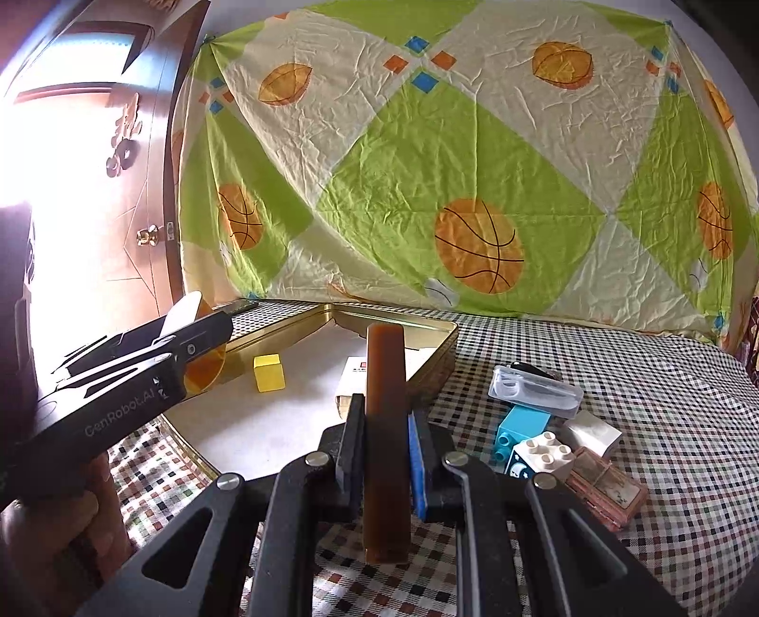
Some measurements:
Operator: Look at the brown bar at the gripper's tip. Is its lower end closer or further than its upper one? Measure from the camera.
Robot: Closer
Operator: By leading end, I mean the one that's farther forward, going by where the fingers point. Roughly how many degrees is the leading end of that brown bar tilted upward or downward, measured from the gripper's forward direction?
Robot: Upward by 41 deg
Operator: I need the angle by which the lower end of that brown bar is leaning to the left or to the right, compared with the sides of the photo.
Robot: 0 deg
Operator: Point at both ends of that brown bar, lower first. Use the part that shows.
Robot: column 386, row 563 and column 385, row 323
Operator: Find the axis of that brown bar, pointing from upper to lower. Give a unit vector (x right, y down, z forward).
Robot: [-0.01, 0.79, -0.61]
